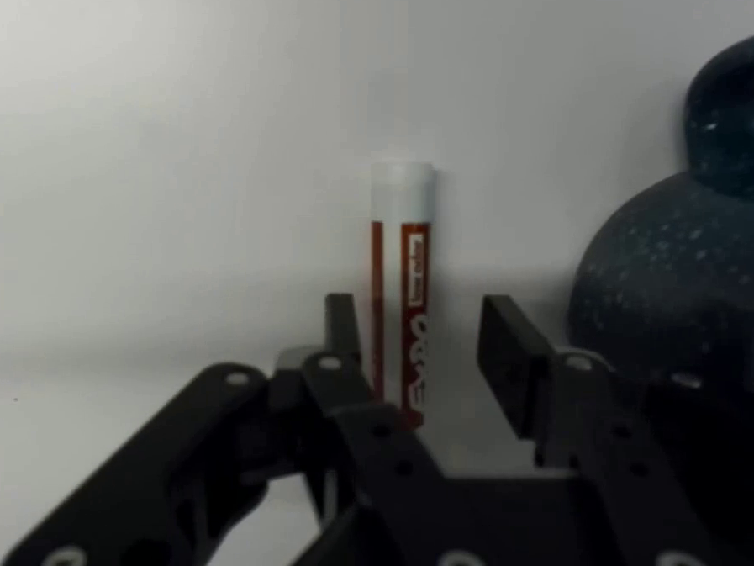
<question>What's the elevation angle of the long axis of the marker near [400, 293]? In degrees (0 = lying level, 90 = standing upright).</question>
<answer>1 deg</answer>
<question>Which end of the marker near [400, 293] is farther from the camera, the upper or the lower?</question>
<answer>the lower end</answer>
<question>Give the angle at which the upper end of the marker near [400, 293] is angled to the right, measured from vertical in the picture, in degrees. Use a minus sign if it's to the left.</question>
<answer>1</answer>
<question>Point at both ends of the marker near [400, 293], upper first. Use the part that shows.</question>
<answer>[402, 162] and [399, 427]</answer>
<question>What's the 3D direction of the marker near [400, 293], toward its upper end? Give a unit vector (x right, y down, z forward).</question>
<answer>(0.01, -0.98, -0.18)</answer>
